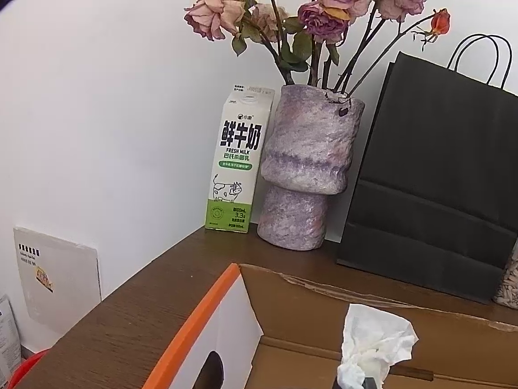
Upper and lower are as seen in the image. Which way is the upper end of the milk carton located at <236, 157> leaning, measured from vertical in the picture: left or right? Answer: Right
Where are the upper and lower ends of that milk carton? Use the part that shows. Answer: <252, 85> and <225, 231>
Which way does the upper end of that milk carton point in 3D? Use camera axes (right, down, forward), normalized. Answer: x=0.15, y=-0.97, z=-0.20
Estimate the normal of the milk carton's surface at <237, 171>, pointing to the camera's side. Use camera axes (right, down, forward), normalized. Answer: x=-0.05, y=0.20, z=-0.98
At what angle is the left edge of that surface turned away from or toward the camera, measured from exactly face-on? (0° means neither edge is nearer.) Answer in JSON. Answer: {"direction": "away", "degrees": 7}
